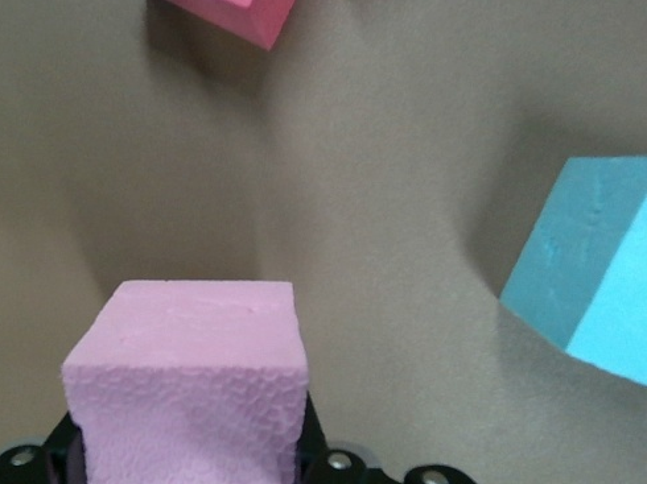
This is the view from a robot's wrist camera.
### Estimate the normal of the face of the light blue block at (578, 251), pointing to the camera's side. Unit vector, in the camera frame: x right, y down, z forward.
(-0.93, -0.36, -0.06)

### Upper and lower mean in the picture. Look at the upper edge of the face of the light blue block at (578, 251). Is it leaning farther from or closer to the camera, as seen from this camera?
Farther from the camera

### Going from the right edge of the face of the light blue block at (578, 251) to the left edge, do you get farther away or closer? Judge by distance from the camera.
Farther away

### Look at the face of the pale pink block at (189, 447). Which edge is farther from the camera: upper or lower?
The lower edge

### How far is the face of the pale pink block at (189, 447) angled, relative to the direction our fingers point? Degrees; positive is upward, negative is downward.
-9

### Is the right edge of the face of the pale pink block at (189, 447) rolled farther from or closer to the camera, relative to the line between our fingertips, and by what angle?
3 degrees closer to the camera

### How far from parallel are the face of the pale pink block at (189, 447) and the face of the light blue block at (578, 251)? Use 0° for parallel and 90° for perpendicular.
82 degrees

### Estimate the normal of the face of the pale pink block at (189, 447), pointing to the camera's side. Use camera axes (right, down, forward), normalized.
(0.12, 0.25, -0.96)

